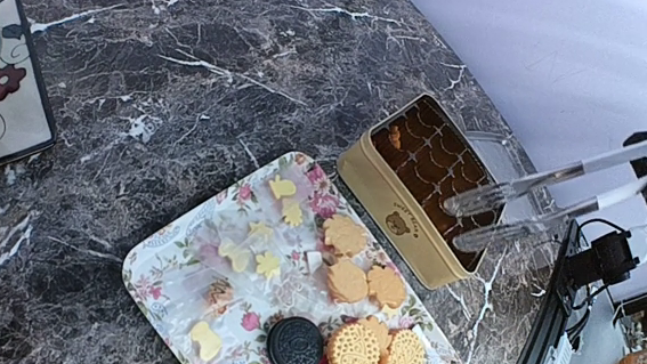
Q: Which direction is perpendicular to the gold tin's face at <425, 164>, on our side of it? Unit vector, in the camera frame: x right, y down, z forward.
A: [0.53, -0.45, -0.72]
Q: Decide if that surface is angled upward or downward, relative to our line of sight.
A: Up.
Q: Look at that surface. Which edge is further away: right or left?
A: Right.
